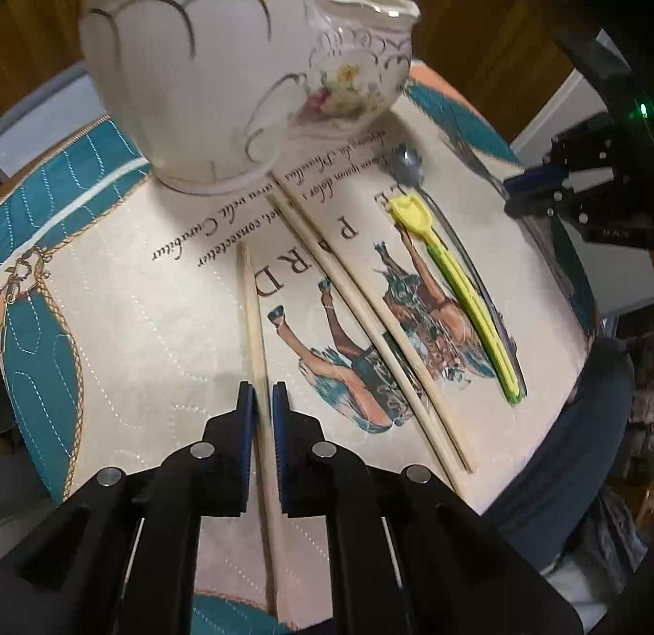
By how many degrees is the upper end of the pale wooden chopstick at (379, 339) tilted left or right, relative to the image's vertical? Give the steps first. Ends: upper (272, 190); lower (463, 498)
Result: 32° left.
